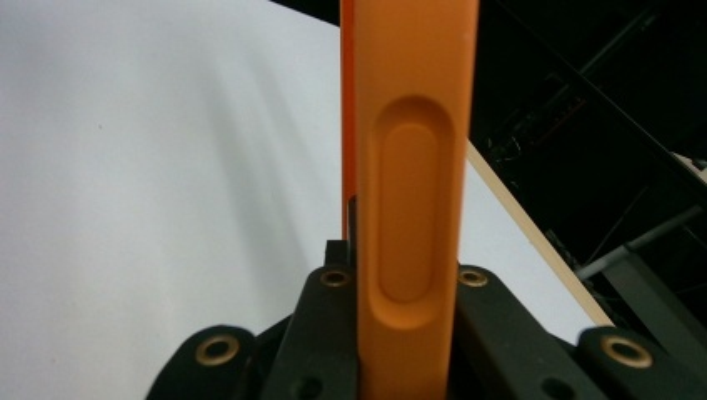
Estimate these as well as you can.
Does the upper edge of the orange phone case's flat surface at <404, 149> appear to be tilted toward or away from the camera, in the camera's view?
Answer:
Toward
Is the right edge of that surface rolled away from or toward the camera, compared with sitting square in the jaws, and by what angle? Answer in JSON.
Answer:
{"direction": "away", "degrees": 1}
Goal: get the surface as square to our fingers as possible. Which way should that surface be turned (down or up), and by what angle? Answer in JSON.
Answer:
{"turn": "up", "degrees": 3}
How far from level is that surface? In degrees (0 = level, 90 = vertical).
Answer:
69°
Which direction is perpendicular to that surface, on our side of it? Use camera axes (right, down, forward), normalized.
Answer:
(0.03, 0.36, -0.93)
